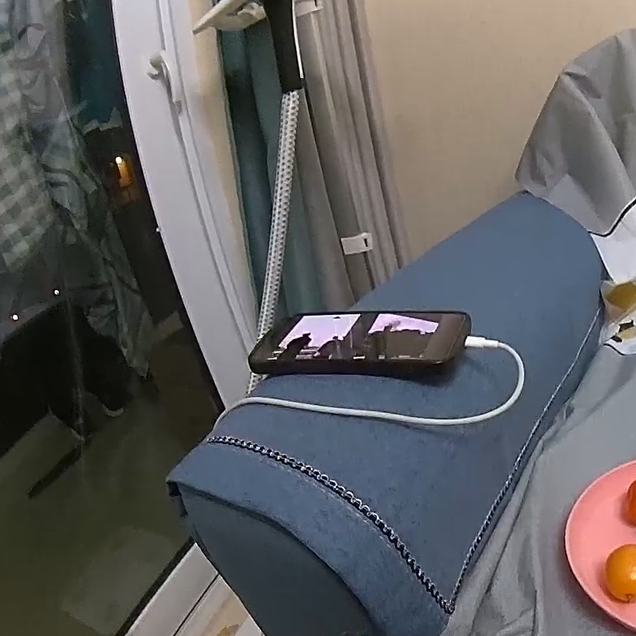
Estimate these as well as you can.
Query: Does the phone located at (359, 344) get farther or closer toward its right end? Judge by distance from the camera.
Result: Closer.
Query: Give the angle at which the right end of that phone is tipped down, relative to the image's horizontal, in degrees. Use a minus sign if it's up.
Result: -2
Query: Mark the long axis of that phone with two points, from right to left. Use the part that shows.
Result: (470, 341) and (249, 351)
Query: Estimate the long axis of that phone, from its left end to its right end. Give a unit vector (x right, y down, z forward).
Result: x=0.92, y=-0.04, z=-0.40
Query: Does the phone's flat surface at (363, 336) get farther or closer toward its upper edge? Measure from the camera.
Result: Farther.
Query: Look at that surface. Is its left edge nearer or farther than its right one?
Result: Farther.
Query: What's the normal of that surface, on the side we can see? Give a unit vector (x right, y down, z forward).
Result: x=-0.22, y=-0.88, z=-0.42
